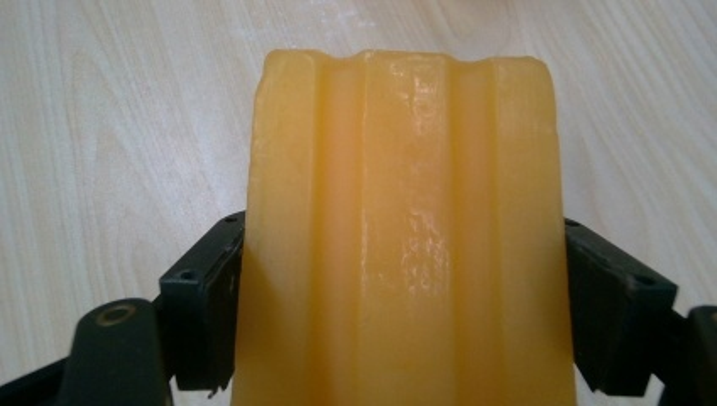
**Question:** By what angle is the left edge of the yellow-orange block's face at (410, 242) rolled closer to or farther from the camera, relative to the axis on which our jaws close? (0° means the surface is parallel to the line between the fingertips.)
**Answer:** 0°

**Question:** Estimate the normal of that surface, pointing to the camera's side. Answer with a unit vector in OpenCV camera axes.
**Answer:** [0.01, -0.15, -0.99]

